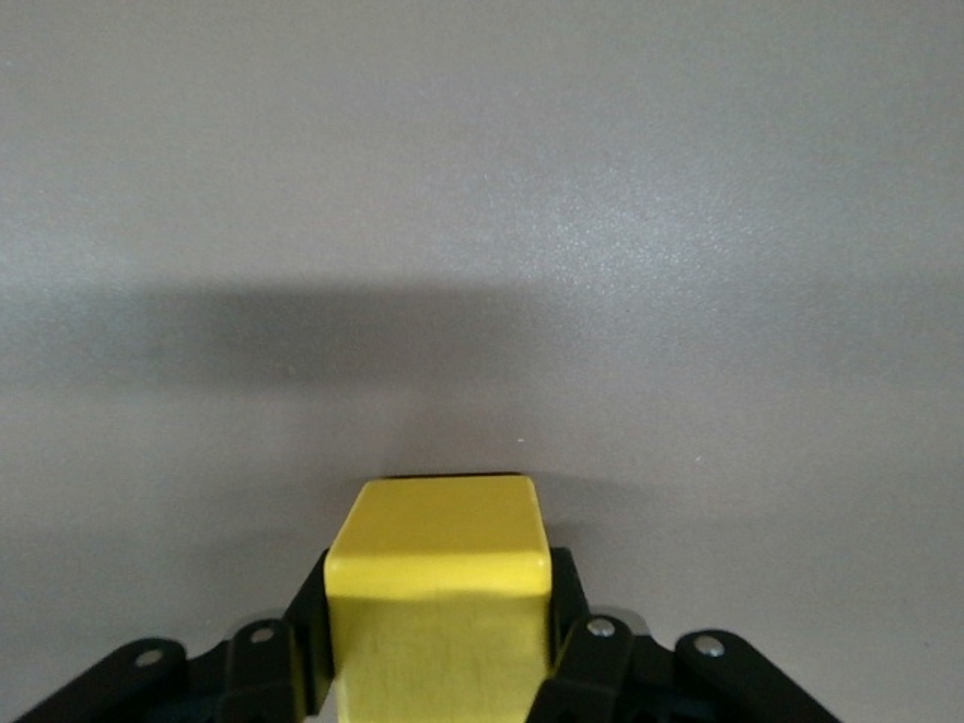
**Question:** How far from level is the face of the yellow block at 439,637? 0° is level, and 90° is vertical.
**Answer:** 1 deg

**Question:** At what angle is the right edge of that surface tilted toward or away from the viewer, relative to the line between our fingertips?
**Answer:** 1 deg away from the viewer

